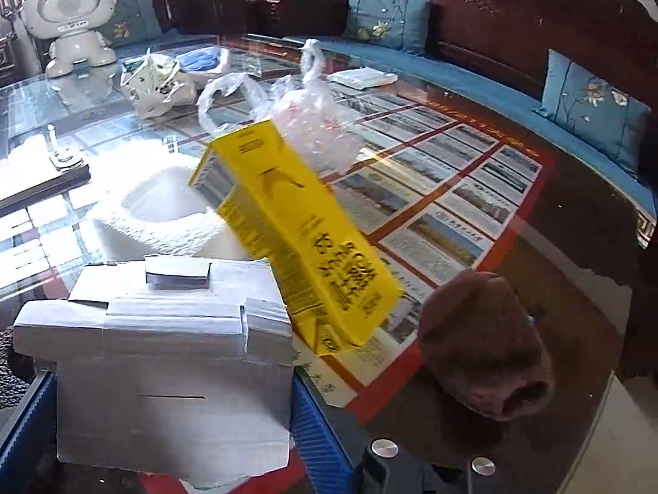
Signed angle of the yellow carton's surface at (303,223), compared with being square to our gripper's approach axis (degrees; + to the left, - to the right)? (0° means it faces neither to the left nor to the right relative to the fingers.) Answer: -19
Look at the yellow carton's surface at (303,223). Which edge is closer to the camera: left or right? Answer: left
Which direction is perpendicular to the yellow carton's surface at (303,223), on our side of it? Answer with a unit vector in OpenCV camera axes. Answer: (0.63, -0.37, -0.68)
